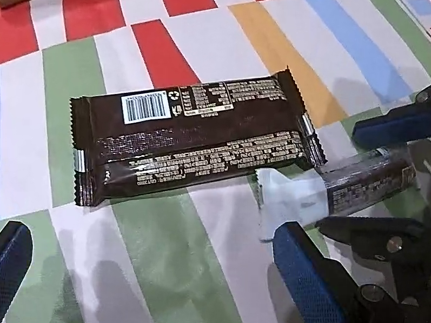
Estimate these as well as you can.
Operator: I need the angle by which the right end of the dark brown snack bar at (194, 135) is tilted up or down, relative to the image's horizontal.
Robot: 9 degrees up
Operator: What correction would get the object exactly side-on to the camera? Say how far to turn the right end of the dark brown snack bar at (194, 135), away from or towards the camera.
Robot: turn it 10 degrees towards the camera
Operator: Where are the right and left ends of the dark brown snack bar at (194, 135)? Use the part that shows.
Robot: (319, 114) and (68, 155)
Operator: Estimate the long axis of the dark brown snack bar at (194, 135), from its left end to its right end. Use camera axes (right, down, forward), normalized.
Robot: (0.97, -0.17, 0.19)
